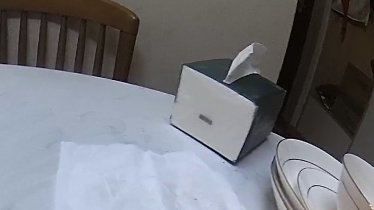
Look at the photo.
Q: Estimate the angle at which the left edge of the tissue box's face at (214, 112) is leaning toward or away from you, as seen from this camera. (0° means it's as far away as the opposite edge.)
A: away from me by 23°
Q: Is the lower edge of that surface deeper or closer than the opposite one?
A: deeper
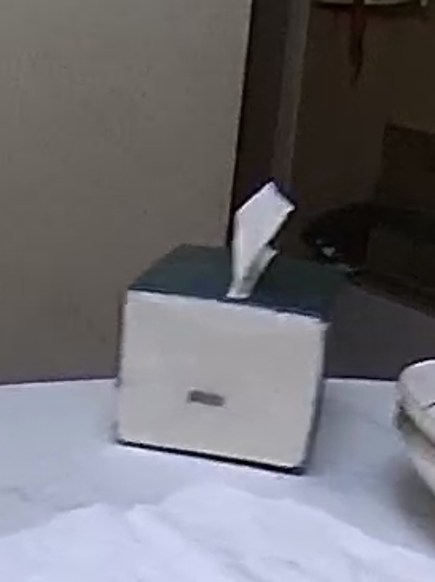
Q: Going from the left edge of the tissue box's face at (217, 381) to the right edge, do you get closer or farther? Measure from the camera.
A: closer
